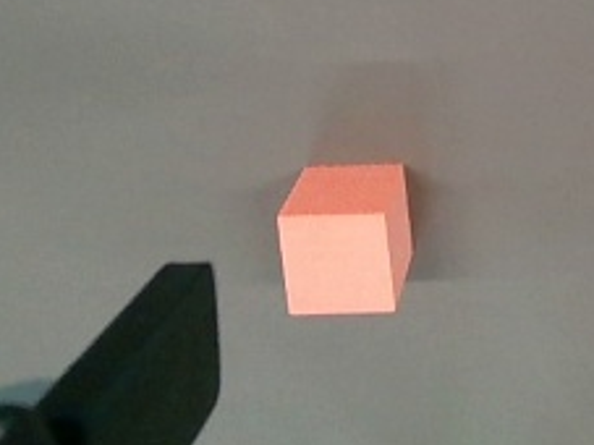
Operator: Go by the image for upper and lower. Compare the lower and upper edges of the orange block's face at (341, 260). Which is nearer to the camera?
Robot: upper
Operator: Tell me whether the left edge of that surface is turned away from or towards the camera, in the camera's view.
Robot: away
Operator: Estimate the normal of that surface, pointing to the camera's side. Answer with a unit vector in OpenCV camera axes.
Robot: x=-0.24, y=0.48, z=-0.84
